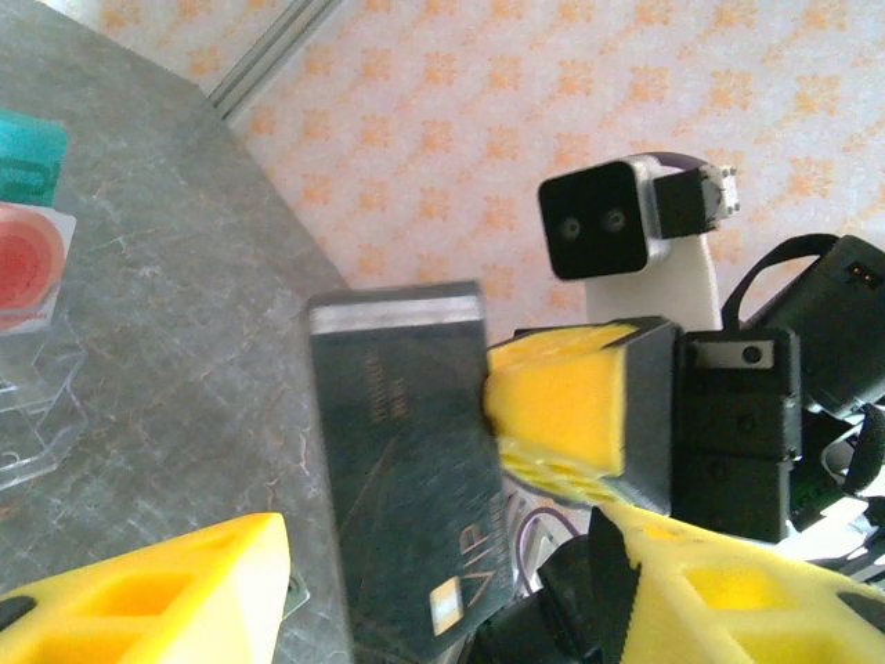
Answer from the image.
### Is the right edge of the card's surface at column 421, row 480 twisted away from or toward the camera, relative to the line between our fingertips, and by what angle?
43° away

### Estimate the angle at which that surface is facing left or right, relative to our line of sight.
41° right

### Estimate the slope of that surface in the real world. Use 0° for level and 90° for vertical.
45°

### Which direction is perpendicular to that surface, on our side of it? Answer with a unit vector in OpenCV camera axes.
[0.67, -0.02, -0.74]

